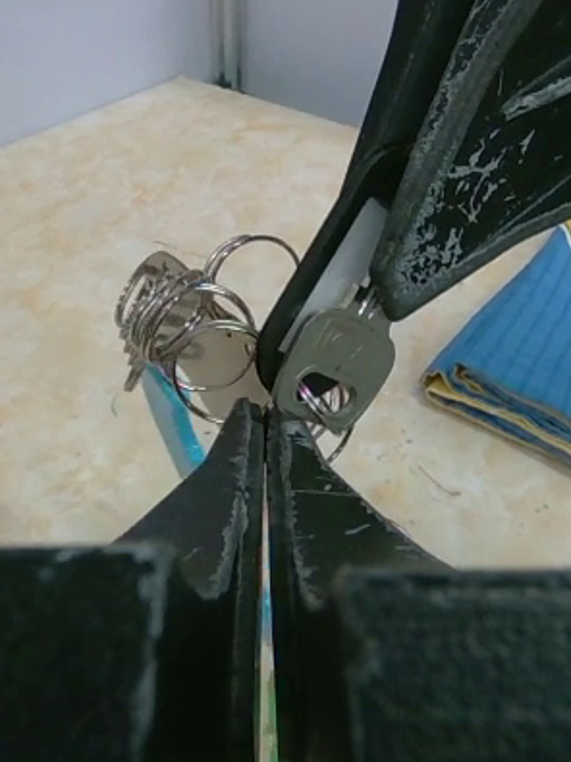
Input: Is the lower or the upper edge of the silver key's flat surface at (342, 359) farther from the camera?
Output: lower
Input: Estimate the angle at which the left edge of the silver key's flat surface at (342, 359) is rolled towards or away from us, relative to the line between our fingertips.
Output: towards by 29°
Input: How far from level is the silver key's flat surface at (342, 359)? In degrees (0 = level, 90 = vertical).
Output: 83°
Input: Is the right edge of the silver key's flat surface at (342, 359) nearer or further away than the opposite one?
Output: further away
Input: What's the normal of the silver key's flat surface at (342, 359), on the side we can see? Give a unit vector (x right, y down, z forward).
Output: [0.50, 0.49, -0.72]
